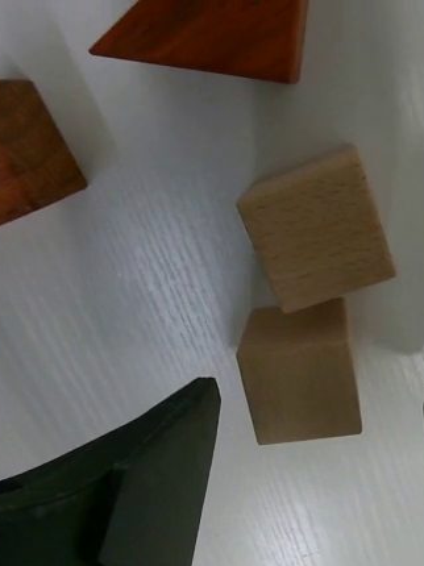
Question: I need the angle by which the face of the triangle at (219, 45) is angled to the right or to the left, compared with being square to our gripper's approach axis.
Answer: 0 degrees

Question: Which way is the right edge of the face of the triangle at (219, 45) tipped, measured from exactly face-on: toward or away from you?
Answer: toward me

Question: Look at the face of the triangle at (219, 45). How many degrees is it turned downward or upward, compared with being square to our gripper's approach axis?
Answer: upward by 20 degrees

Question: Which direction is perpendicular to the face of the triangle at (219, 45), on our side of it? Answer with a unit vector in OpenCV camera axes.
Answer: (-0.18, 0.41, -0.89)

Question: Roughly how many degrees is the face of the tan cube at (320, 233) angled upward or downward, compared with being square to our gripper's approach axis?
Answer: upward by 24 degrees

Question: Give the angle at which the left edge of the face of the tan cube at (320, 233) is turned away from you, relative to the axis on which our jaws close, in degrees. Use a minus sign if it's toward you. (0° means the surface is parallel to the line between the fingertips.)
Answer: 0

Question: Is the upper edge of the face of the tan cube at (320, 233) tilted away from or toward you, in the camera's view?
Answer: toward me

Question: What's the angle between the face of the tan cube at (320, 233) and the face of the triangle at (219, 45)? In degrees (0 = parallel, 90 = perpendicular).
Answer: 4 degrees

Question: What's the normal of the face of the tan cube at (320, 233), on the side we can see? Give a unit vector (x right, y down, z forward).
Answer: (-0.19, 0.35, -0.92)

